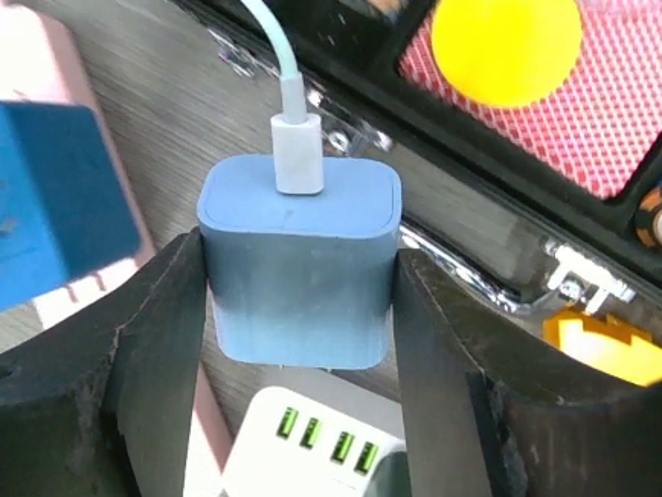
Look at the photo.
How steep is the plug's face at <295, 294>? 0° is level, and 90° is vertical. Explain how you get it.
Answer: Normal (right, down, forward): x=-0.09, y=0.66, z=-0.75
Up: x=-0.11, y=0.16, z=-0.98
Result: 32°
